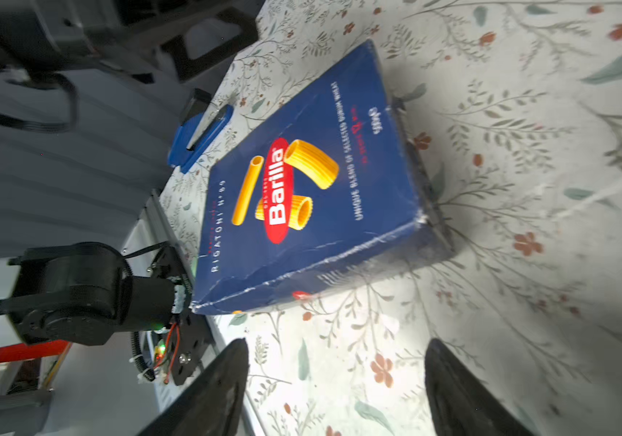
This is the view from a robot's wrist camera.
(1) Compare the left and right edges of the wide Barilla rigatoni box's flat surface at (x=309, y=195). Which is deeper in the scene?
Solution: the left edge
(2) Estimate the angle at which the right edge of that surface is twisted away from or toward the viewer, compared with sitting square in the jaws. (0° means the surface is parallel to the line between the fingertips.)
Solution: 35° toward the viewer
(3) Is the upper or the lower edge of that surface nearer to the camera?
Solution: the lower edge
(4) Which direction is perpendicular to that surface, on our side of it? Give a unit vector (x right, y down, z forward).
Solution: (-0.64, -0.29, -0.71)
